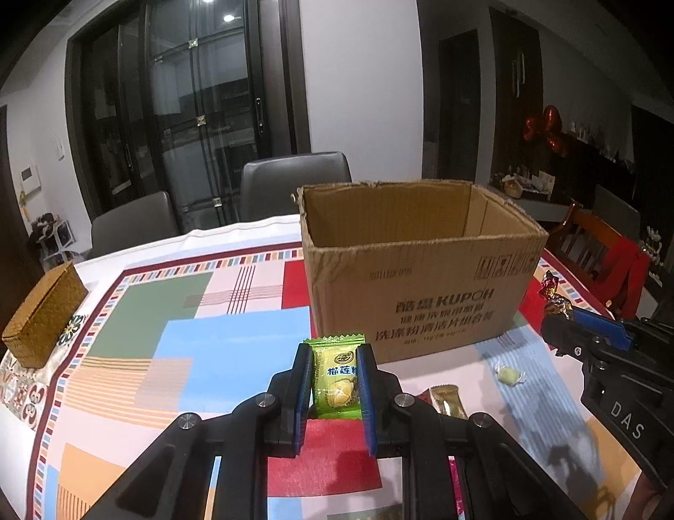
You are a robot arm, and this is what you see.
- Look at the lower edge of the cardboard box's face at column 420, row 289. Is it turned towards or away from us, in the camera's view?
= away
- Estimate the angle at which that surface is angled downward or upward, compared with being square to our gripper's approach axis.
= down by 24 degrees
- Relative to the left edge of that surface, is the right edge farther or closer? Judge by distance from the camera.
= farther
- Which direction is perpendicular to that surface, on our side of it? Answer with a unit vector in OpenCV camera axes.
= (0.13, 0.56, -0.82)
